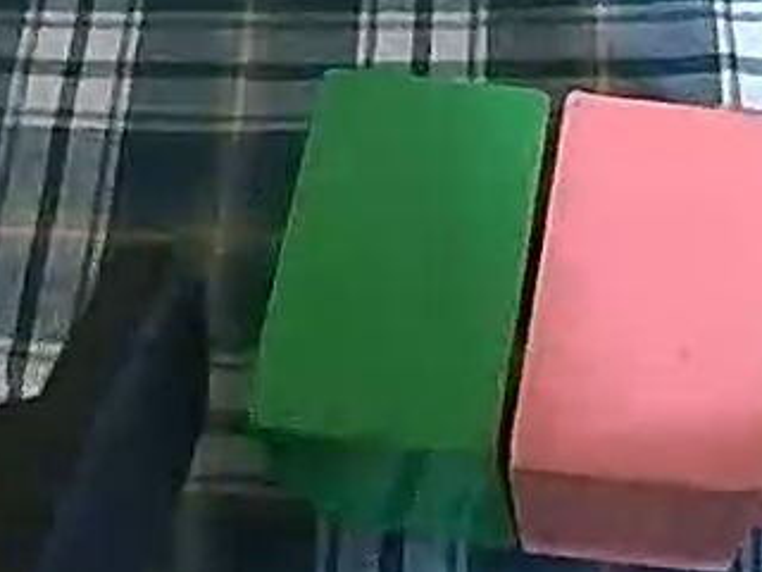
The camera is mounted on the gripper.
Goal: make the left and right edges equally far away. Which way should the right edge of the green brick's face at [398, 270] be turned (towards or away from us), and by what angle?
turn it 6° away from us
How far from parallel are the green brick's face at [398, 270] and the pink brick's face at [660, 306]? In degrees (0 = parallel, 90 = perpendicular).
2°
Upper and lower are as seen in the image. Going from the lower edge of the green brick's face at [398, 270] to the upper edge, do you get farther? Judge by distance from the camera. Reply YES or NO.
YES
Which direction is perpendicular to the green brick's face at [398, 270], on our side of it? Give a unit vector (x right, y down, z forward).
(-0.11, -0.36, -0.93)
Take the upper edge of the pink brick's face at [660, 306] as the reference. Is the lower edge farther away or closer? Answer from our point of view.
closer
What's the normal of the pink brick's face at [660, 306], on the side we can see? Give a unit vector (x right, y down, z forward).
(-0.08, -0.34, -0.94)
